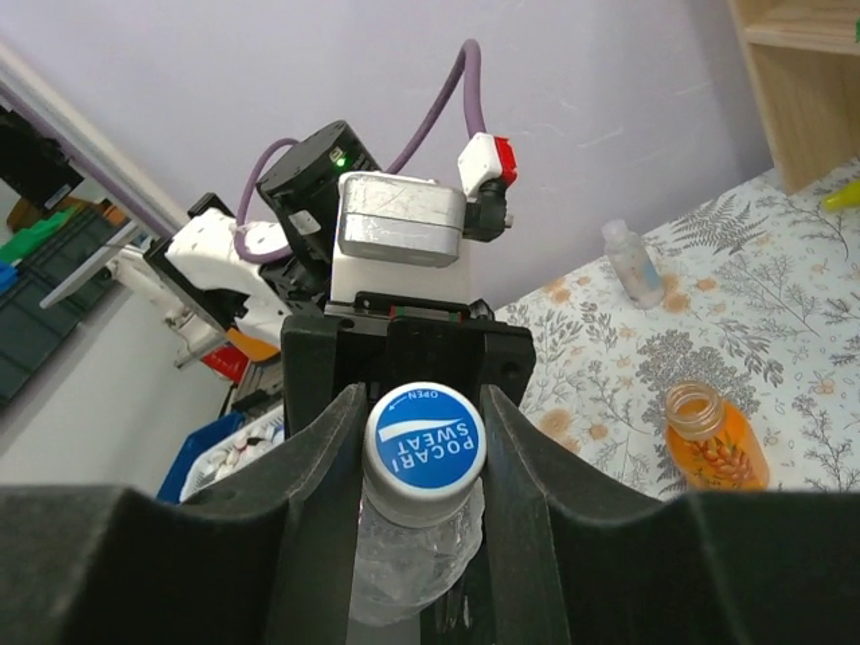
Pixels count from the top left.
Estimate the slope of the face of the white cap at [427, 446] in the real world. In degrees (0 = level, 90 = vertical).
44 degrees

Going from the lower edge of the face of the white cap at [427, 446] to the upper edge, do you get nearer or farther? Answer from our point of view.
farther

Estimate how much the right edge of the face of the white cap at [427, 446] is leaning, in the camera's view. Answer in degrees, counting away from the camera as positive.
7

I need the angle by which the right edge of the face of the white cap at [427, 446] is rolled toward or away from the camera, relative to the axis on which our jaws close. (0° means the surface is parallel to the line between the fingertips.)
away by 7 degrees

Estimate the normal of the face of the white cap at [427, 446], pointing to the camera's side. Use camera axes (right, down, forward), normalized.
x=0.11, y=-0.60, z=-0.79

